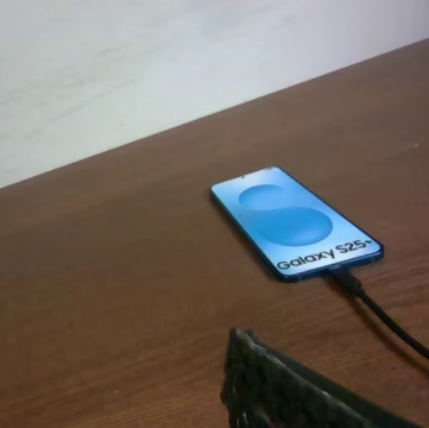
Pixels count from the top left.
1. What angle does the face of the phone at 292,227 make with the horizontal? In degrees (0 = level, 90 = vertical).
2 degrees.
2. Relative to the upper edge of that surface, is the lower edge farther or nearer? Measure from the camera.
Nearer.
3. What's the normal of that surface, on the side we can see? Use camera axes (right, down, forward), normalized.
[-0.14, -0.80, -0.58]
